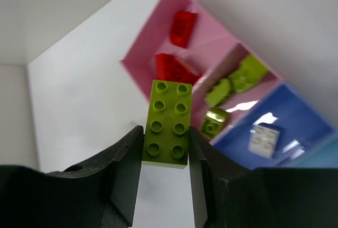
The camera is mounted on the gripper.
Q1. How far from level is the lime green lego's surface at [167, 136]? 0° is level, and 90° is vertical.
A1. 43 deg

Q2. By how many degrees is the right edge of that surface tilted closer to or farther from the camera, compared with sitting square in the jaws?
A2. 1 deg farther

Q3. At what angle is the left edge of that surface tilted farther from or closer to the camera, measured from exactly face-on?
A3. 1 deg farther

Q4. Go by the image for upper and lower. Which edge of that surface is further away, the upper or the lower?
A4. upper

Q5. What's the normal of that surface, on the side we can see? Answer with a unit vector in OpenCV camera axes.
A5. (0.00, -0.33, -0.94)

